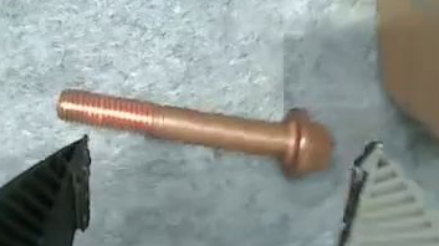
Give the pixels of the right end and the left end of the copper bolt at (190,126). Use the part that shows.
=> (333,151) and (56,103)
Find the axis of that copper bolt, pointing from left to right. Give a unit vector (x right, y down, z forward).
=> [0.97, 0.16, 0.17]
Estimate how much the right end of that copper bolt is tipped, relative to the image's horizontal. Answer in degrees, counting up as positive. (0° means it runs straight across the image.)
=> -10
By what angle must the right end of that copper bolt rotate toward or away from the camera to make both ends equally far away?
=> turn it toward the camera by 7°
